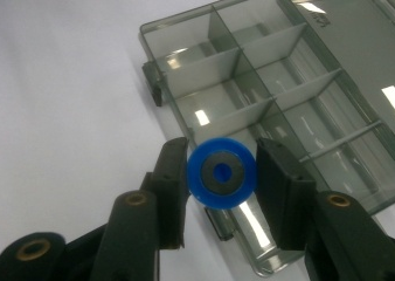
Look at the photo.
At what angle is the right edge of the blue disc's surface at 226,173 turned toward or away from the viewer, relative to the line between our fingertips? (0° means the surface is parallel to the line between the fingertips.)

7 degrees toward the viewer

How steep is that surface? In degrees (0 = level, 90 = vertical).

19 degrees

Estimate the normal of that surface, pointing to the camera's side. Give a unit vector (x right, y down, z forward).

x=-0.11, y=-0.06, z=-0.99

